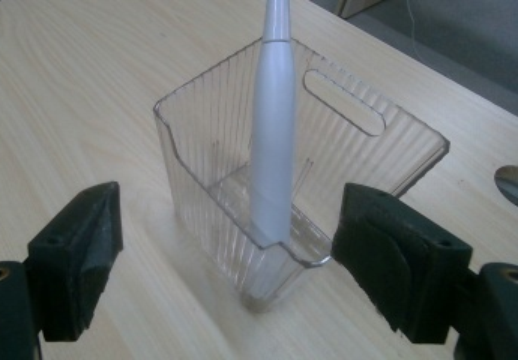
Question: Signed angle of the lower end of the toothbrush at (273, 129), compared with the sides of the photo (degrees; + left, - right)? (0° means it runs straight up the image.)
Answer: 1

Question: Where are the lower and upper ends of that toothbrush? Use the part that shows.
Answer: (270, 246) and (276, 0)

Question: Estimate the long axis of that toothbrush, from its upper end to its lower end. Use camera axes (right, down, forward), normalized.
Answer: [-0.02, 0.99, 0.14]

